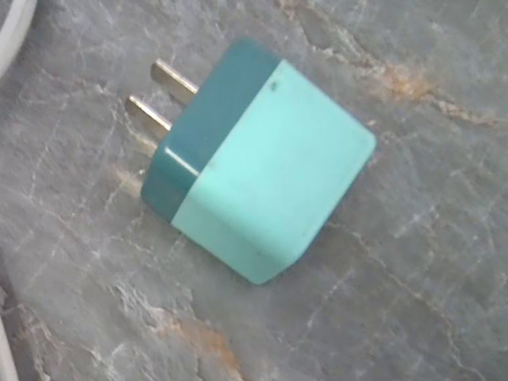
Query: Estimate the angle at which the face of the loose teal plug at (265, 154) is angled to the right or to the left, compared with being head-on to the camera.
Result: To the right by 27 degrees
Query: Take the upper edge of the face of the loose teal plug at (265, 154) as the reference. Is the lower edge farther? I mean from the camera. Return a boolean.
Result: False
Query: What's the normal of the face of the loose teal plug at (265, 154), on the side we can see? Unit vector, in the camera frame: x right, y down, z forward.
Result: x=0.39, y=-0.40, z=-0.83
